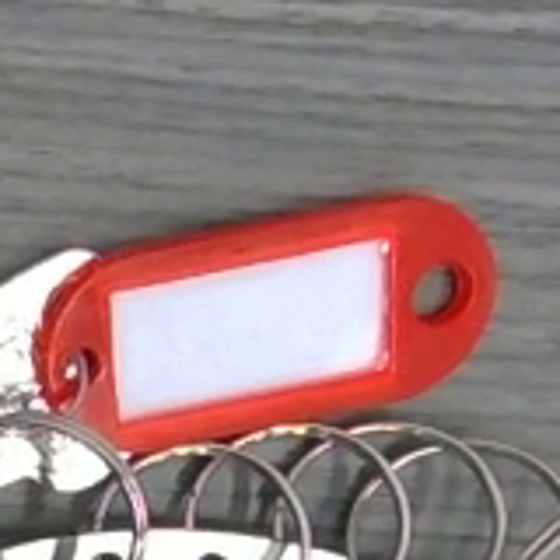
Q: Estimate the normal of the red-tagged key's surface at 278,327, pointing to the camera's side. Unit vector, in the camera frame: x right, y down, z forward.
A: (0.42, 0.09, -0.90)
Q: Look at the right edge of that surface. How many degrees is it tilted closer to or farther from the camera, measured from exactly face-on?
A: 25 deg farther from the camera
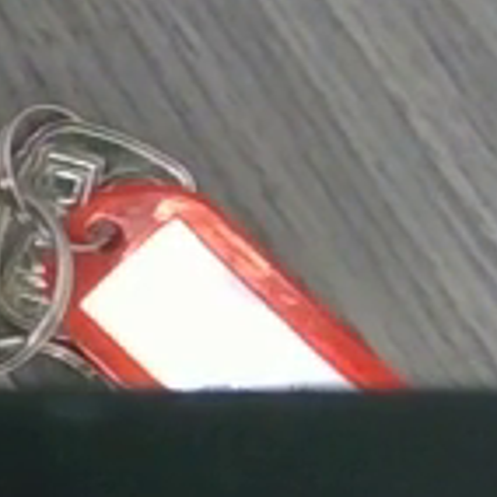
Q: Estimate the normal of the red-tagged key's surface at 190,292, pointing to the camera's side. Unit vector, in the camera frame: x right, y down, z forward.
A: (0.23, 0.02, -0.97)
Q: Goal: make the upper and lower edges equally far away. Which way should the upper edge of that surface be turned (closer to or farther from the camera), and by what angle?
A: turn it 3 deg farther from the camera
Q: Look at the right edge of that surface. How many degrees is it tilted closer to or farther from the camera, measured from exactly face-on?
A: 11 deg farther from the camera
